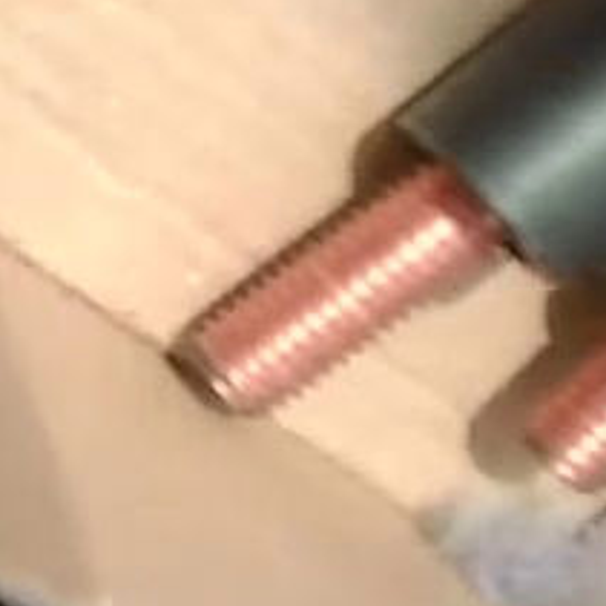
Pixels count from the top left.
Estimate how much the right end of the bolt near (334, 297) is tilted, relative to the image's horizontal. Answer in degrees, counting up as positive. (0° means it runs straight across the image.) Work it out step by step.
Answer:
Ends: right (480, 200); left (196, 388)
Result: 34
